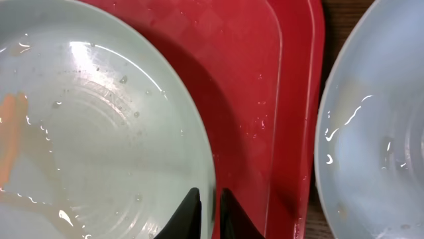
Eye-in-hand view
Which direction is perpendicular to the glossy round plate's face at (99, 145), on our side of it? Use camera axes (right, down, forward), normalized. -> (-0.14, 0.10, -0.98)
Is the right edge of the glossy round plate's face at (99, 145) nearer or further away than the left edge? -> Nearer
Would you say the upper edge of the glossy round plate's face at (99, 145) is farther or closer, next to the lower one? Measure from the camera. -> Closer
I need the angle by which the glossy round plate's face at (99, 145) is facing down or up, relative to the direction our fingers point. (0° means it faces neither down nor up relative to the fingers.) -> Up by 19°
